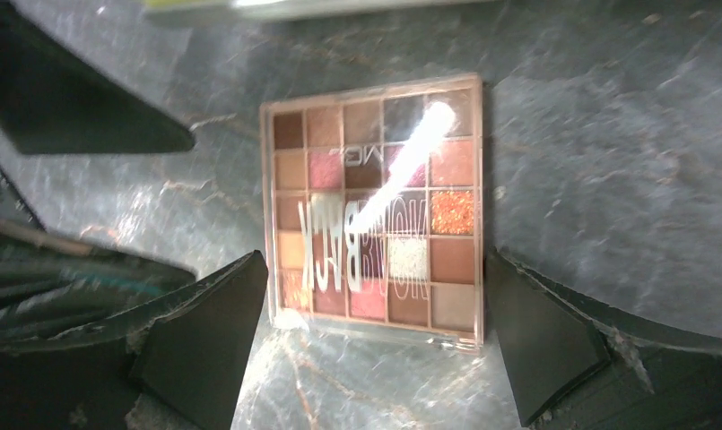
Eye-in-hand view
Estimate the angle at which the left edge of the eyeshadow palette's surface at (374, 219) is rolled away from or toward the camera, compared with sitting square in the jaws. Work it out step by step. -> Normal (right, down, forward): x=-0.44, y=0.06, z=-0.89
Line between the fingertips: x=1.00, y=0.00, z=-0.05
Result: 24° away from the camera.
